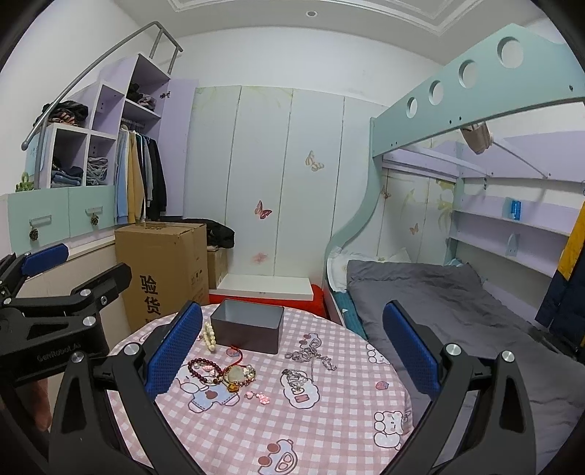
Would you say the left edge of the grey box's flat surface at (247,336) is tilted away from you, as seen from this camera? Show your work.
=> Normal (right, down, forward): [-0.08, 0.17, -0.98]
Result: Yes
